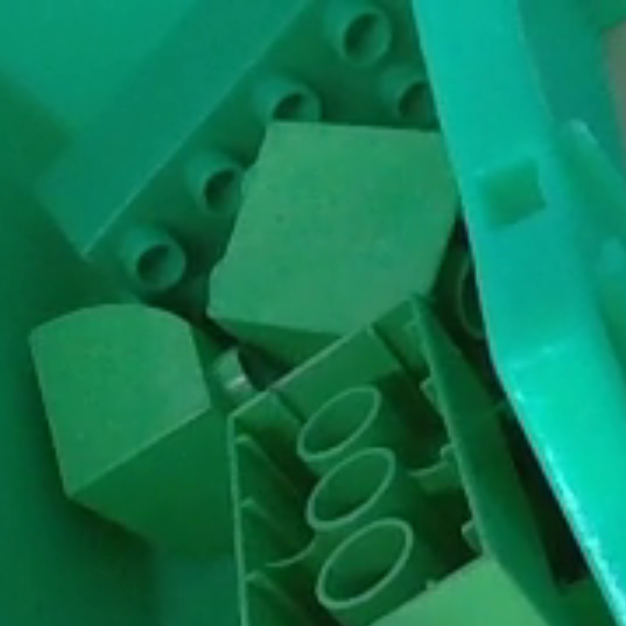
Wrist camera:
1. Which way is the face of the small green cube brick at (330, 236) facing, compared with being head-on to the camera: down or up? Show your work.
Normal (right, down, forward): [-0.55, -0.47, -0.69]
Result: up
